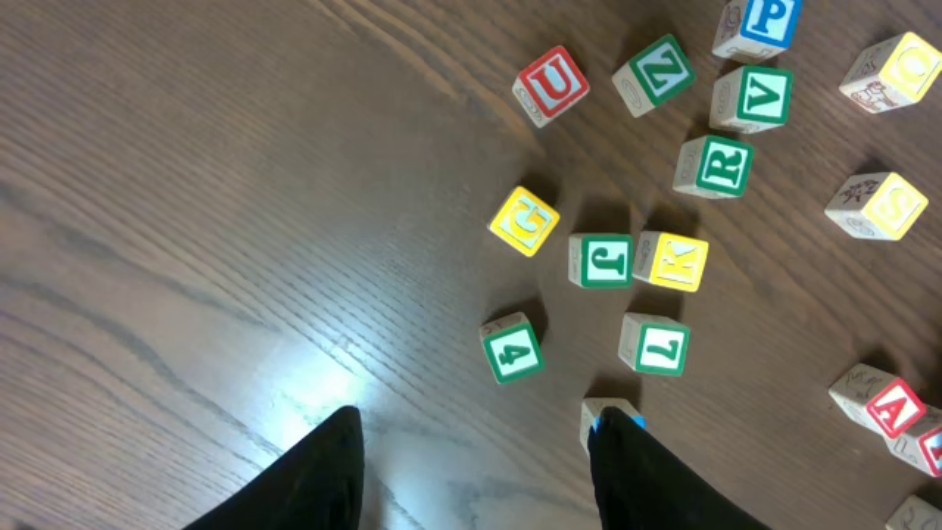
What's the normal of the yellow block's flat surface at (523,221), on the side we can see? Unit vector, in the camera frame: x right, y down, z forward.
[0.04, 0.12, -0.99]
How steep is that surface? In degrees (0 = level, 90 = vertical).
1°
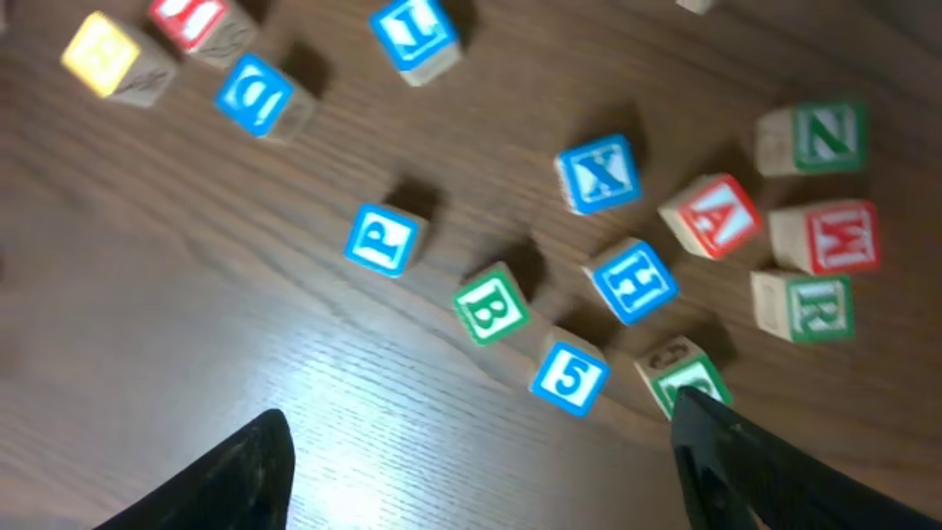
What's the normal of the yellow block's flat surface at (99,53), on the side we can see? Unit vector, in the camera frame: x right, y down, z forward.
[-0.09, 0.15, -0.98]
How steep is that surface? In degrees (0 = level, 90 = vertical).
1°
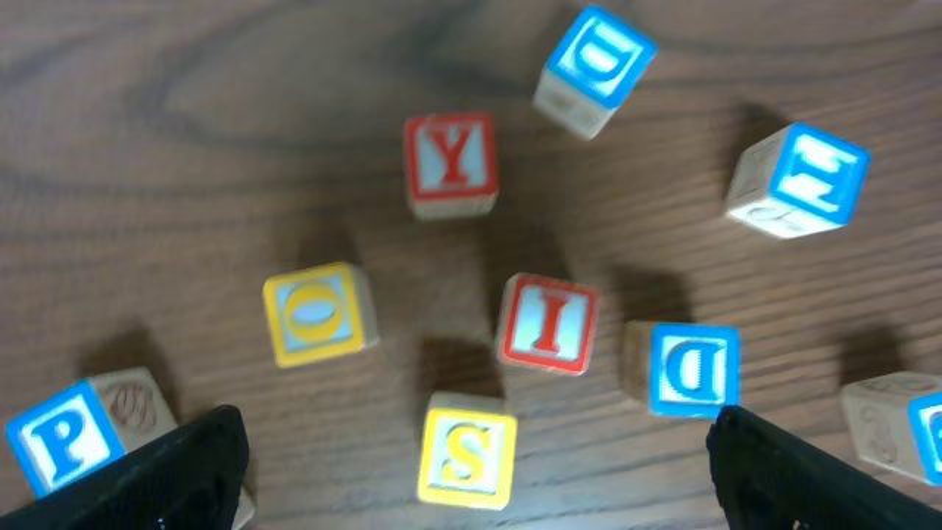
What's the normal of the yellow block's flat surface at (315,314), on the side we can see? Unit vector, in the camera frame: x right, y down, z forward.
[0.04, -0.09, -1.00]
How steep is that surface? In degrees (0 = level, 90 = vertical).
1°
